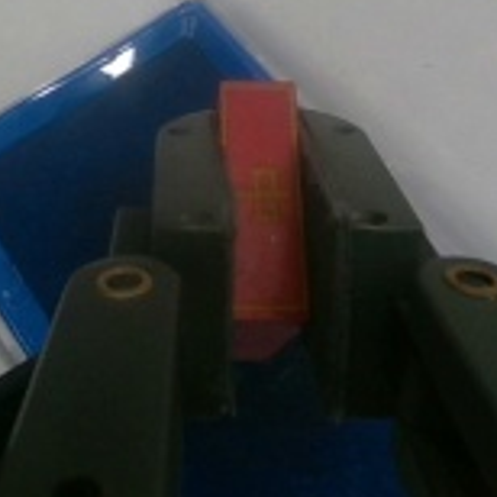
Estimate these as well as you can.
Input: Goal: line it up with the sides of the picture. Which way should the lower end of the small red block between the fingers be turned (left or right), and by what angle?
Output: Turn it 3° left
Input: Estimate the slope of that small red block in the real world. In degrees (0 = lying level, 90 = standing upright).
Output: 0°
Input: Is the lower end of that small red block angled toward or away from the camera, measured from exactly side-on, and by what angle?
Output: 22° toward
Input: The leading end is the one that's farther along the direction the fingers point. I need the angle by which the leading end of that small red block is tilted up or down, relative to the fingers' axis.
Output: 44° up
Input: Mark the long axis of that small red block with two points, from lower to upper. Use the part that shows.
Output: <275, 356> and <259, 80>
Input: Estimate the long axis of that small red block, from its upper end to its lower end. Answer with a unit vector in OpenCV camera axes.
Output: [0.03, 0.95, -0.32]
